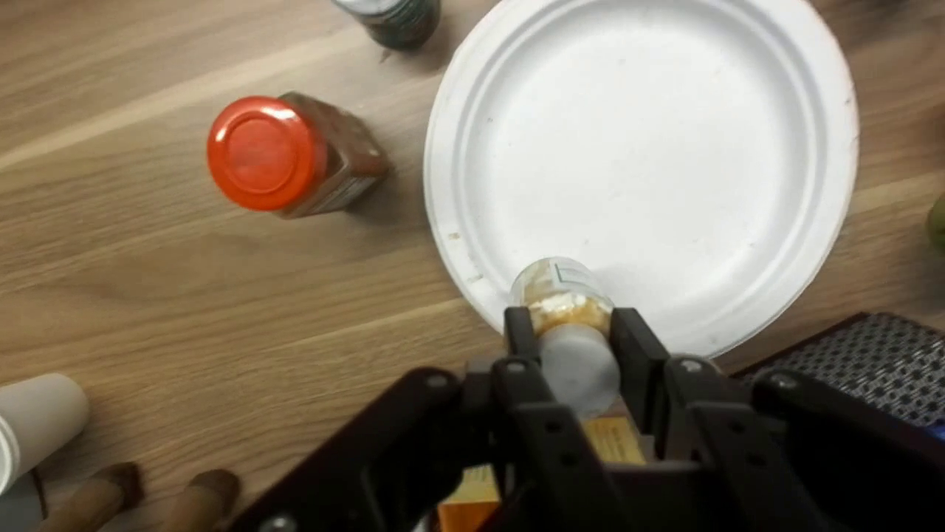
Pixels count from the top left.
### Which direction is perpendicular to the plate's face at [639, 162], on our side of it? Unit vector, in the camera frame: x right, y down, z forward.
x=-0.11, y=0.18, z=-0.98

